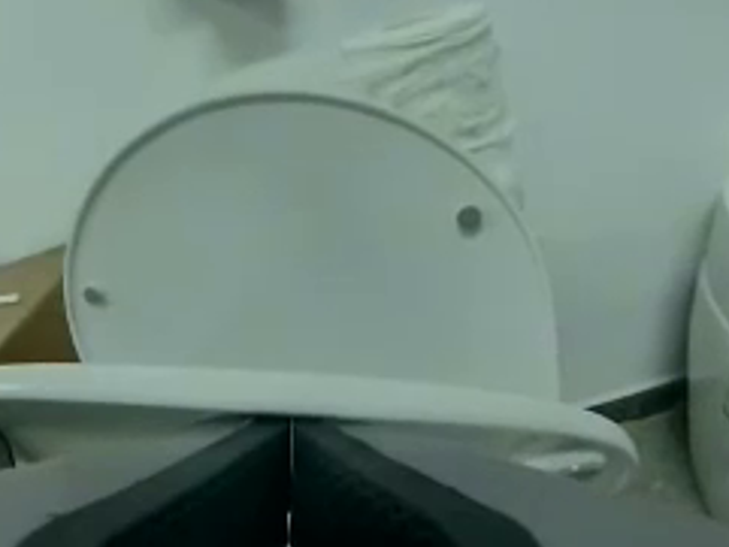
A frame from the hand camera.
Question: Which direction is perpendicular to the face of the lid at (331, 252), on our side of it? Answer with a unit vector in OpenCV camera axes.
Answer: (-0.04, 0.46, -0.89)

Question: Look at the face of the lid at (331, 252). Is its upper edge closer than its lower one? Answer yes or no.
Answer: Yes

